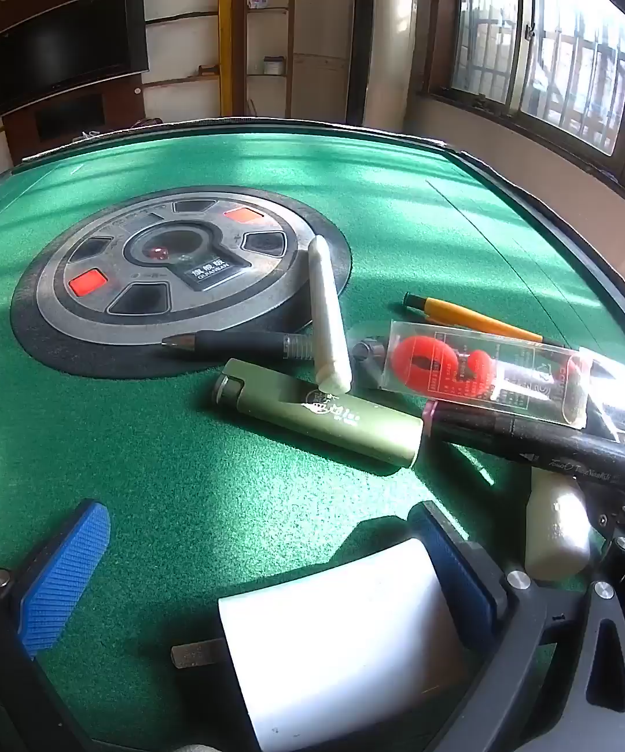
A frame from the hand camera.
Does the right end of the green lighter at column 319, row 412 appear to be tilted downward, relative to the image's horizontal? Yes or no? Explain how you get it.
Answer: Ends: right column 419, row 447; left column 217, row 377
Result: Yes
